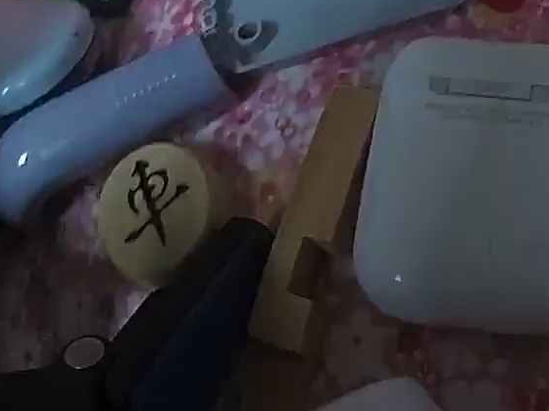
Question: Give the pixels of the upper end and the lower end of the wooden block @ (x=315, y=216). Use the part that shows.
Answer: (x=360, y=85) and (x=276, y=347)

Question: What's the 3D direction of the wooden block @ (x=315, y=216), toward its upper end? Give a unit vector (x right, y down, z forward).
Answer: (0.34, -0.92, 0.19)

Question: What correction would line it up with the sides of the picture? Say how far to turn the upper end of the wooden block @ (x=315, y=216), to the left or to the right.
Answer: Turn it 18 degrees left

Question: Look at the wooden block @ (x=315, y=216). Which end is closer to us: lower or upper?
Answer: Lower

